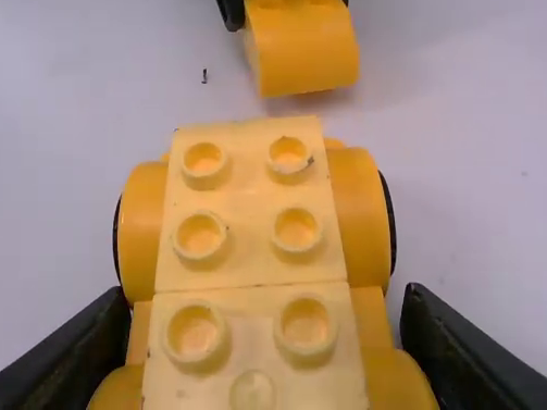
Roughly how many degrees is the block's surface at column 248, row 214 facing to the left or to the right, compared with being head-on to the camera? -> 7 deg left
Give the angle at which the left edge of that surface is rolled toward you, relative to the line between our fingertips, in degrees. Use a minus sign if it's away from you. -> -3
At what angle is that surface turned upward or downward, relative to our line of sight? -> 29 deg up
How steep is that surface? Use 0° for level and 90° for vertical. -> 2 deg
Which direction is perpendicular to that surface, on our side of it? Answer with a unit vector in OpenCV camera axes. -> [-0.05, -0.49, -0.87]
